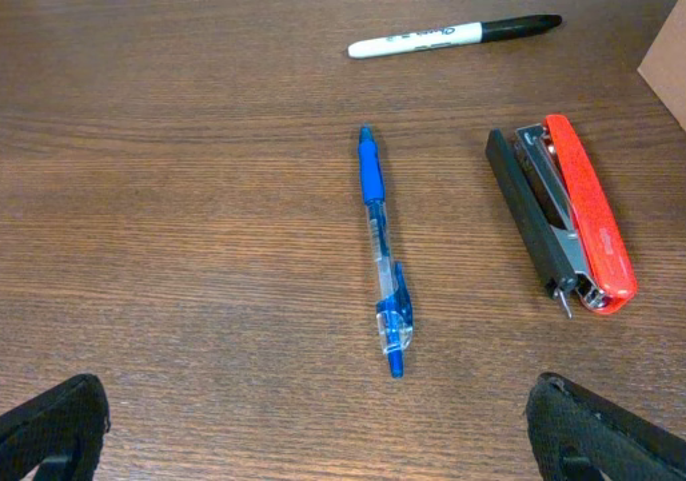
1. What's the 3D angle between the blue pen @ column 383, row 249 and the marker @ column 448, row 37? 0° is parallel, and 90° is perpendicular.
86°
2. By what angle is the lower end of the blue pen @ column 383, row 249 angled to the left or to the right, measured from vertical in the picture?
10° right
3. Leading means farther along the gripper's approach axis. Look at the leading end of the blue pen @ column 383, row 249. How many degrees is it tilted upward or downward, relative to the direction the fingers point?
35° up
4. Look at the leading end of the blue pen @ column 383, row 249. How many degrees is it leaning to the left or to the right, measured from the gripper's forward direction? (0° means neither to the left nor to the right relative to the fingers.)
6° left
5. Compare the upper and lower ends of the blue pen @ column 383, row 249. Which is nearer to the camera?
Lower
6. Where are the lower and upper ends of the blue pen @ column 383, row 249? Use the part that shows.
column 404, row 376 and column 362, row 125
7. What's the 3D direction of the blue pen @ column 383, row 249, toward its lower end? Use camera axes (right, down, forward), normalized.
(0.10, 0.87, -0.48)
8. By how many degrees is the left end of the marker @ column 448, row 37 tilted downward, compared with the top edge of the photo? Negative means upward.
8
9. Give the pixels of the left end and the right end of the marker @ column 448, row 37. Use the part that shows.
column 348, row 52 and column 561, row 21
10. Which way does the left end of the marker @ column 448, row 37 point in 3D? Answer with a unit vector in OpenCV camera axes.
(-0.99, 0.09, 0.09)
